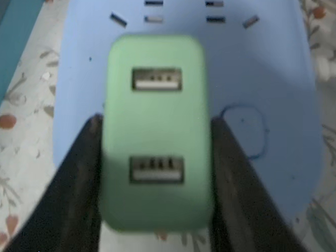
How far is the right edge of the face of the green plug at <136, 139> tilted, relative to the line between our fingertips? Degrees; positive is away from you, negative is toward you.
0
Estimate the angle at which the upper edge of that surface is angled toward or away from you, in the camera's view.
4° toward
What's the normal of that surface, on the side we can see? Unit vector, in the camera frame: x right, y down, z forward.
[0.03, 0.04, -1.00]
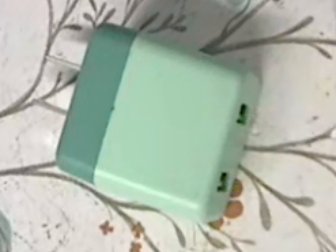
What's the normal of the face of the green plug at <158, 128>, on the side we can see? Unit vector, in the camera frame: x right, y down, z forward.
[-0.26, -0.04, -0.96]
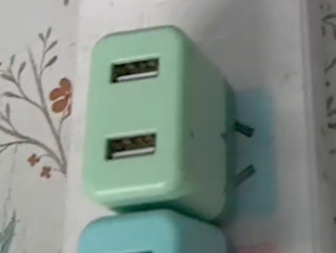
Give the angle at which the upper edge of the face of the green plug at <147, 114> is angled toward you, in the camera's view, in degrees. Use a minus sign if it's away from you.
-17
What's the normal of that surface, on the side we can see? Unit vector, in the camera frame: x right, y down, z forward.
[-0.34, -0.25, -0.90]
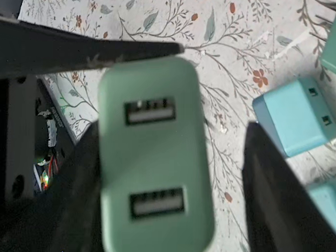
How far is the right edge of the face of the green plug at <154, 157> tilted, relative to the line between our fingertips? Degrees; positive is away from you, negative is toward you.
1
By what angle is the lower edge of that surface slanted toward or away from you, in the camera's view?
14° away
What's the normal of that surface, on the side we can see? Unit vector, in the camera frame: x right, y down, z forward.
[0.00, 0.17, -0.99]
